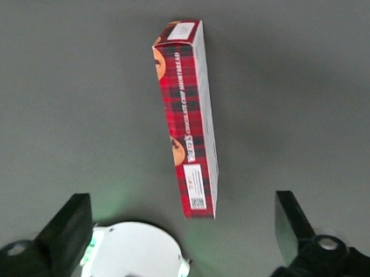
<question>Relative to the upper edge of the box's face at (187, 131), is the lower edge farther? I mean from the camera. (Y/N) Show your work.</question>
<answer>Normal (right, down, forward): (-0.14, 0.60, -0.79)
Result: Y</answer>
